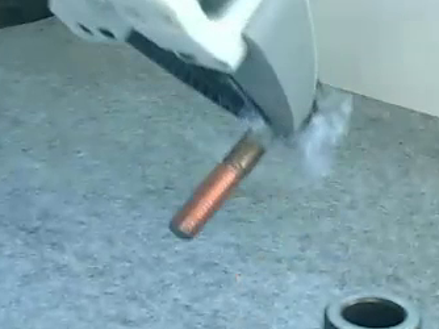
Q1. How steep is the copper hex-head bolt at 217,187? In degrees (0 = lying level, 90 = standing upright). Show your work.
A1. Ends: lower 177,235; upper 256,141
Axis, upper to lower (right, down, forward): x=-0.59, y=0.72, z=-0.36
Up: x=-0.09, y=-0.88, z=-0.47
Result: 24°.

